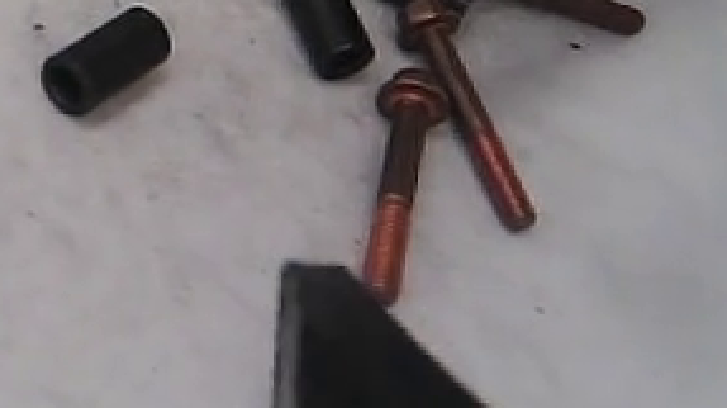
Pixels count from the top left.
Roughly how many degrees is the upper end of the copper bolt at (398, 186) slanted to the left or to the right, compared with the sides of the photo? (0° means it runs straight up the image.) 11 deg to the right
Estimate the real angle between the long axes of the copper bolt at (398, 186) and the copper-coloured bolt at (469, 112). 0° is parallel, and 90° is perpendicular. 32 deg
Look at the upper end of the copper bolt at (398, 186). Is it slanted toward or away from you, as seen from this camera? away from me
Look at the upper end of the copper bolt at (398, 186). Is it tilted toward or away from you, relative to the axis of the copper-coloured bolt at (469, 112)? away from me
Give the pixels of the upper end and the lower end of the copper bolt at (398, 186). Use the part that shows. (420, 72) and (377, 303)
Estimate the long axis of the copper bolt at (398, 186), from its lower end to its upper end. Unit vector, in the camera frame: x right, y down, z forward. x=0.18, y=-0.79, z=0.59
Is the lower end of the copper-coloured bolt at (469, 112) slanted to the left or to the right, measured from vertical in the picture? to the right
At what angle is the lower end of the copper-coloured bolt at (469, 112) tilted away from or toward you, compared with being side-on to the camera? 25 deg toward me
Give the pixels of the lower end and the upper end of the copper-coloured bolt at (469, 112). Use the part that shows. (525, 229) and (416, 0)
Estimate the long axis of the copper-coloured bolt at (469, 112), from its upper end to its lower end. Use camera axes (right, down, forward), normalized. x=0.33, y=0.86, z=-0.39
